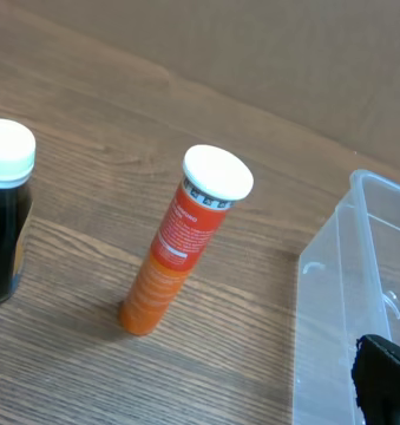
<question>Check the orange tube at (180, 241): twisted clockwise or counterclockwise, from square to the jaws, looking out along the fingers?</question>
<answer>clockwise</answer>
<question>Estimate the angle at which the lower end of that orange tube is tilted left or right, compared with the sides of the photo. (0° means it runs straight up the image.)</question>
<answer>left by 29 degrees</answer>
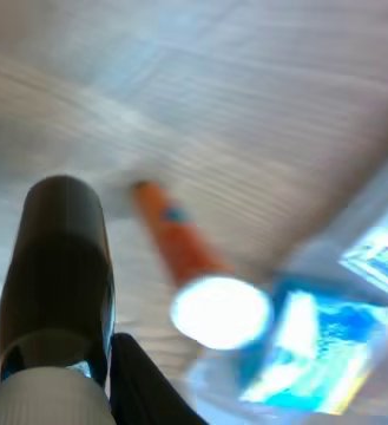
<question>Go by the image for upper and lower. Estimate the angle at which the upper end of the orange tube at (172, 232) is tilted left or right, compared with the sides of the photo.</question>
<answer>left by 32 degrees</answer>
